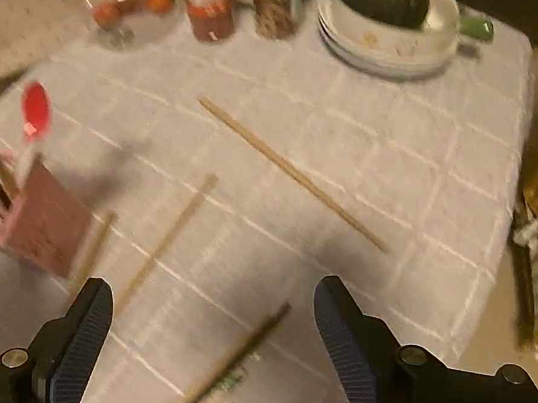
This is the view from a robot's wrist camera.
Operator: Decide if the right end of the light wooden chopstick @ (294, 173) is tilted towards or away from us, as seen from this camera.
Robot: Towards.
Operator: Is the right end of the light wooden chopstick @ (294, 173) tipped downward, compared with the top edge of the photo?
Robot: Yes.
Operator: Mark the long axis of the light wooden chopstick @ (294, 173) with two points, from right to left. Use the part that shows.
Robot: (387, 251) and (199, 98)
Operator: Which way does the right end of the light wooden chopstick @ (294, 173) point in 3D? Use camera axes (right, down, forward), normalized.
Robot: (0.71, 0.62, -0.34)
